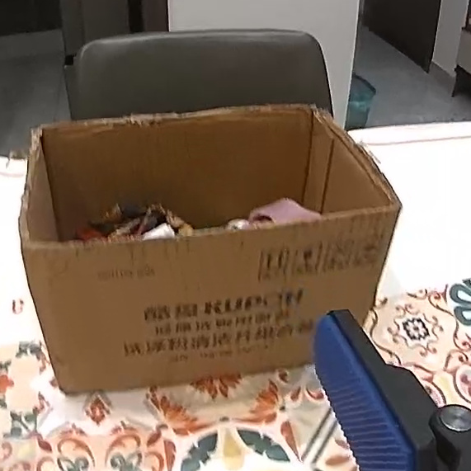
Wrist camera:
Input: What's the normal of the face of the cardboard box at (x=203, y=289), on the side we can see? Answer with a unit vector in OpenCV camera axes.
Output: [0.22, 0.64, -0.74]
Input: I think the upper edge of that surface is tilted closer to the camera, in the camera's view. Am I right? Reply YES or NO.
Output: YES
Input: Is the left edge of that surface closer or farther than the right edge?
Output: closer
